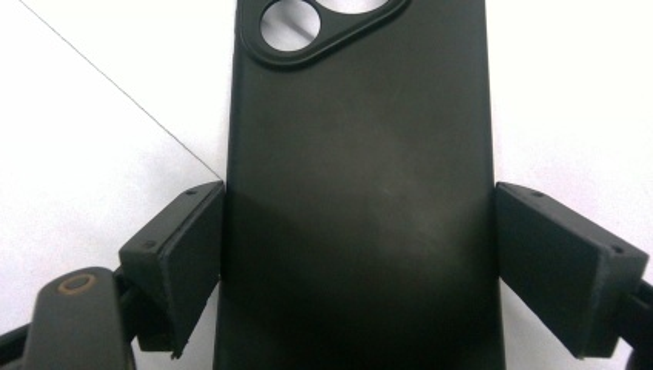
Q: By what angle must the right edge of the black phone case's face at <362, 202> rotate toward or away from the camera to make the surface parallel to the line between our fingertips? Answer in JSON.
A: {"turn": "away", "degrees": 1}
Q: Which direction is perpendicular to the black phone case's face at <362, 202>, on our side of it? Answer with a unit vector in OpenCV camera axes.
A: (-0.01, -0.06, -1.00)
